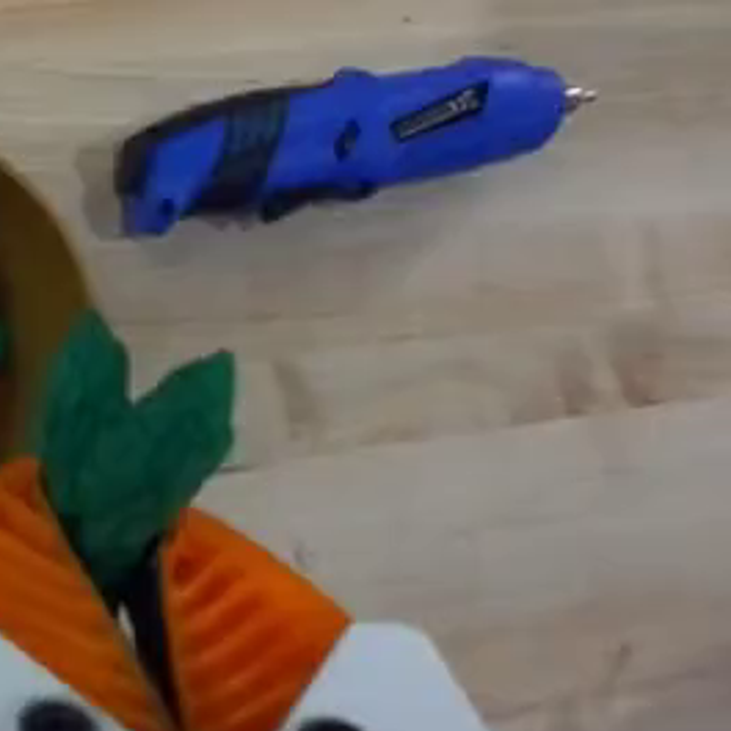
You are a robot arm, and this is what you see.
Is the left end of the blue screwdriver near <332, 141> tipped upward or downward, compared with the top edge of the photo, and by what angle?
10 degrees downward
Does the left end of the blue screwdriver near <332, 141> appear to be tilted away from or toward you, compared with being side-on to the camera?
toward me
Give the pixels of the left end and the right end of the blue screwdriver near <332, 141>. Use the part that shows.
<115, 179> and <594, 95>
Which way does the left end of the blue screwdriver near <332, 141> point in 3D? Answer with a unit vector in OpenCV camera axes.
x=-0.79, y=0.16, z=-0.59
